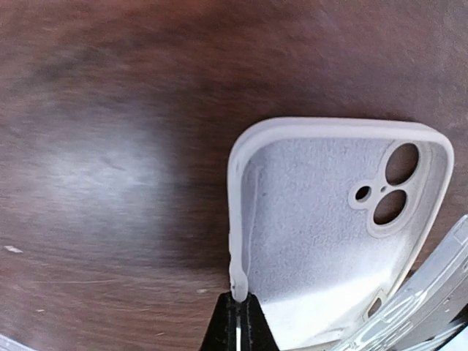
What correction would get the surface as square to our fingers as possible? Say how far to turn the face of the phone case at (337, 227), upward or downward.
turn it up by 2°
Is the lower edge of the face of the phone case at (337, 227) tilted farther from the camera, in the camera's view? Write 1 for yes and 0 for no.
1
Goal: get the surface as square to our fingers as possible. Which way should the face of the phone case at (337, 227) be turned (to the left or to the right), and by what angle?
turn it left by 2°
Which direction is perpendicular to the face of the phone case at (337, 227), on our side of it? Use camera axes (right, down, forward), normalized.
x=0.03, y=0.44, z=-0.90
